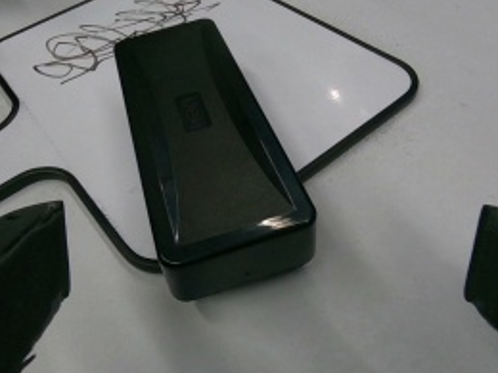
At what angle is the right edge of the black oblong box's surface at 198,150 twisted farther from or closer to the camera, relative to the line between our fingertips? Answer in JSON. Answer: {"direction": "closer", "degrees": 7}
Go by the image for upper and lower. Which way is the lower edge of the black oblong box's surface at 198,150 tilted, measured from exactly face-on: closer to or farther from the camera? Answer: Closer.
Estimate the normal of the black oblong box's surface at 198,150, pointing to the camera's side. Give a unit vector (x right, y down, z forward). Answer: x=-0.07, y=-0.60, z=-0.80
